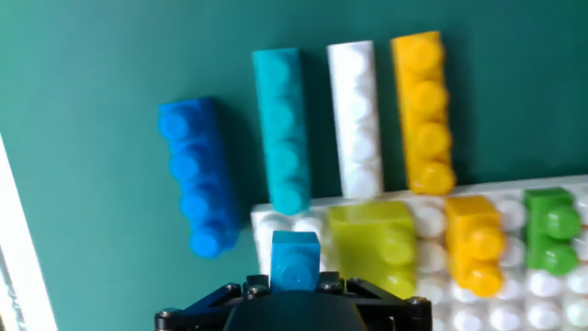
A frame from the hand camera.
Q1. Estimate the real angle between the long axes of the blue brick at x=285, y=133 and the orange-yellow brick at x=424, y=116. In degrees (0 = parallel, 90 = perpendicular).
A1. 8°

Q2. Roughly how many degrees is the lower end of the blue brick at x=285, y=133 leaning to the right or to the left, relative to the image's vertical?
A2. 4° right

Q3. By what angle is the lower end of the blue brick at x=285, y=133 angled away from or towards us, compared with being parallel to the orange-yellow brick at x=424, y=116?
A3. 4° towards

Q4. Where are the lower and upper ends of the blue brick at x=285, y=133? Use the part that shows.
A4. x=291, y=214 and x=279, y=49

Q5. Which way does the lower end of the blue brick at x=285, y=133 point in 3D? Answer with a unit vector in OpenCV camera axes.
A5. [0.07, 0.98, 0.19]

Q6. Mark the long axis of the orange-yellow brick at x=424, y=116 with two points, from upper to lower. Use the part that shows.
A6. x=416, y=34 and x=432, y=195

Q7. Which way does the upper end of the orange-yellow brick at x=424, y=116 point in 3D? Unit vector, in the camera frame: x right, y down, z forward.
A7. [-0.18, -0.95, -0.25]

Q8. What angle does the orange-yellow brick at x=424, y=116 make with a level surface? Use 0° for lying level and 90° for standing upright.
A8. 1°

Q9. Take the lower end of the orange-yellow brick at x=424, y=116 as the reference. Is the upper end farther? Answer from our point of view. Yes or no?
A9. No

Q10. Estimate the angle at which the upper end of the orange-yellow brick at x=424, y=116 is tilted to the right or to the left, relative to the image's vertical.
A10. 6° left

